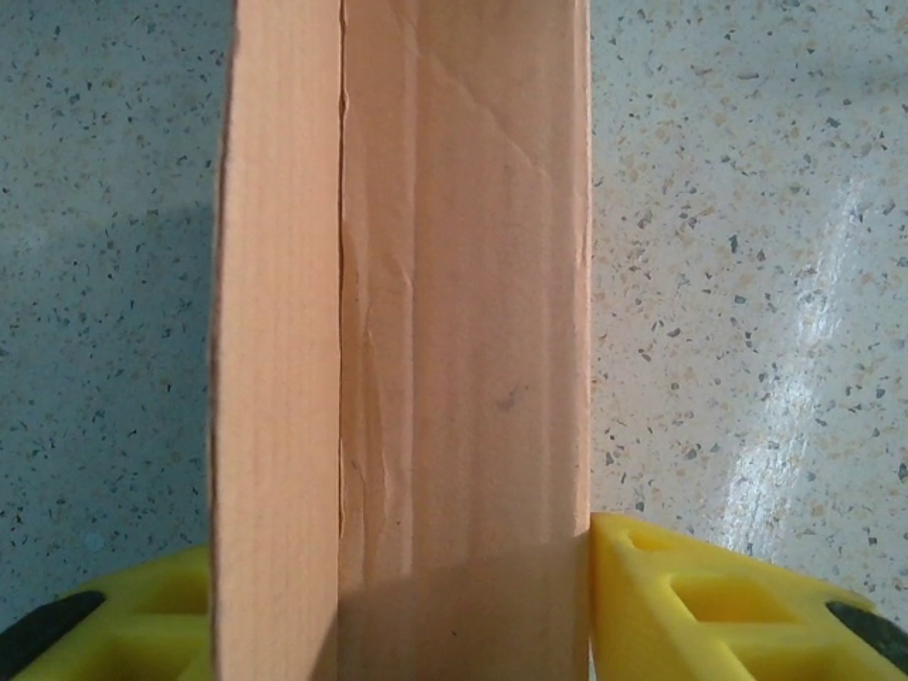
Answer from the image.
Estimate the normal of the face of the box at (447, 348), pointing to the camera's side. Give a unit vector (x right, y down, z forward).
[-0.02, -0.05, -1.00]
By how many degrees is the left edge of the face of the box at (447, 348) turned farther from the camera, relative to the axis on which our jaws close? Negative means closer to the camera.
0
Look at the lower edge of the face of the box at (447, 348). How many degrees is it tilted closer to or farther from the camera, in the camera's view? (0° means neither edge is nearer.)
2 degrees closer.
